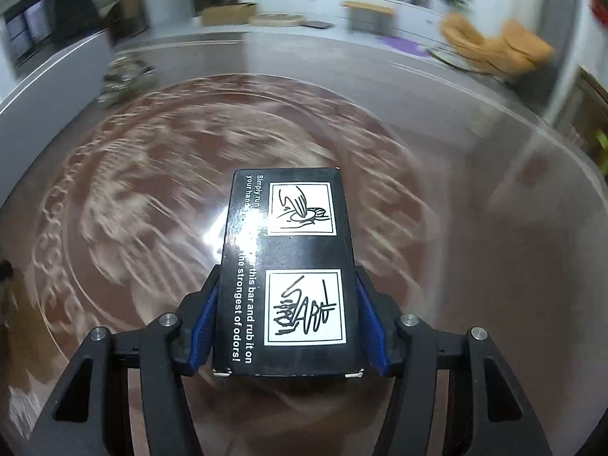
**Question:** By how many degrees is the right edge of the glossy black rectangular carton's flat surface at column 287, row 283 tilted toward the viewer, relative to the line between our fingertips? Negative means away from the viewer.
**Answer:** 3

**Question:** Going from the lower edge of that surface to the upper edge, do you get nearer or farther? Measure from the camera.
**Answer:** farther

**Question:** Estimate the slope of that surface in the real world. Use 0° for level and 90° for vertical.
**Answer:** 4°

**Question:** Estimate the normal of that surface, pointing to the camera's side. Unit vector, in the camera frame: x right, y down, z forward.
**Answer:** x=0.01, y=-0.57, z=-0.82

